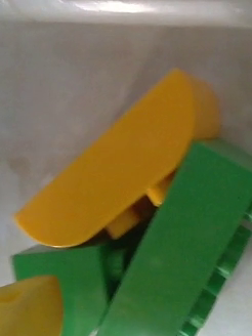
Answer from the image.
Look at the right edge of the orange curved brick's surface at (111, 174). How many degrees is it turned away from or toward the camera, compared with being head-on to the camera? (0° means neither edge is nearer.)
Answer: toward by 27 degrees
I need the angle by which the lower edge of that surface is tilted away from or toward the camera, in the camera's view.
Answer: away by 6 degrees
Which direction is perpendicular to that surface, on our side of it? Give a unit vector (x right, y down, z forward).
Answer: [-0.42, 0.08, -0.90]
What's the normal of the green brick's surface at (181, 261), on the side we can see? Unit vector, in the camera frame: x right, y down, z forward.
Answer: [-0.40, 0.09, -0.91]
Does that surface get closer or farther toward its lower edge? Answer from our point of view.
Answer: farther
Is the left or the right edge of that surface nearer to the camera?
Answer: right
